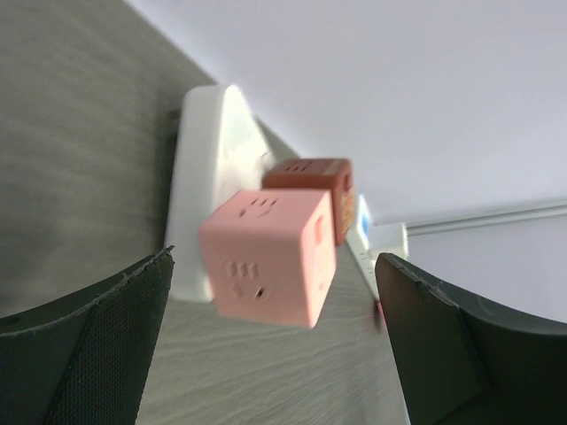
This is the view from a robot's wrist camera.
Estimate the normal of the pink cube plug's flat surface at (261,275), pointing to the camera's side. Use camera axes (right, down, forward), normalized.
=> (-0.32, 0.43, -0.85)
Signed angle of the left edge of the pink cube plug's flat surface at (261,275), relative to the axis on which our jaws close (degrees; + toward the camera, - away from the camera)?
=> -19
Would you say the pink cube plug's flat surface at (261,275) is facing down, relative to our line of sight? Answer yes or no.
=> Yes
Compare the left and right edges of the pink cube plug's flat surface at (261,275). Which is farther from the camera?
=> Left
